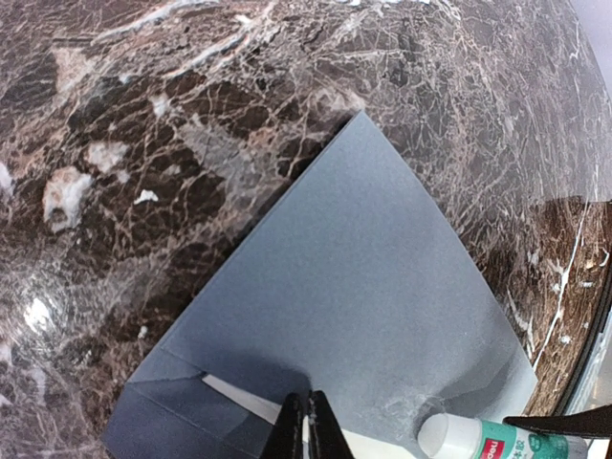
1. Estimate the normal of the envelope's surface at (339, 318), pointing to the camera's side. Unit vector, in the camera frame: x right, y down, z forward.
(0.43, -0.01, -0.90)
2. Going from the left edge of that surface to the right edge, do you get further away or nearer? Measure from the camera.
further away
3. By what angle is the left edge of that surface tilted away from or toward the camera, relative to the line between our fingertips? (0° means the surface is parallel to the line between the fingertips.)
25 degrees toward
